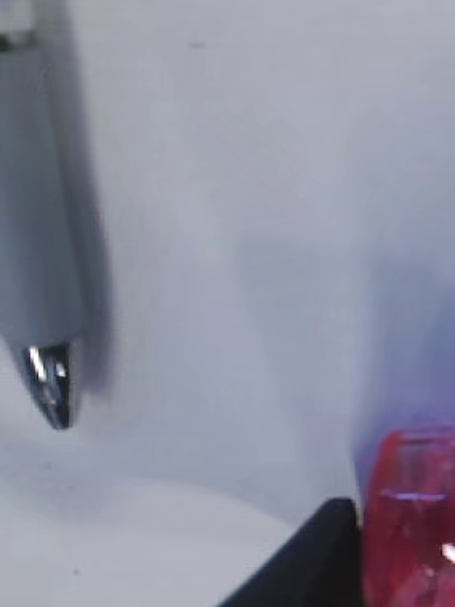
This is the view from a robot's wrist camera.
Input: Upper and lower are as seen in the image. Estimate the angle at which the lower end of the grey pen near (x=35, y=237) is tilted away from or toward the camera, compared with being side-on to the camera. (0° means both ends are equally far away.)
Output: Away by 26 degrees
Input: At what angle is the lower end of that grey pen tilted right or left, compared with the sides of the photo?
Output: Right by 4 degrees
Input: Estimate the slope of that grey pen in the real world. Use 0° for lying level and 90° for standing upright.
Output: 2 degrees
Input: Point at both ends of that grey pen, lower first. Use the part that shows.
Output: (x=50, y=429) and (x=20, y=31)
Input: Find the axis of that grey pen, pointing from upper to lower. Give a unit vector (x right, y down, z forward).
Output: [-0.05, 0.88, 0.48]
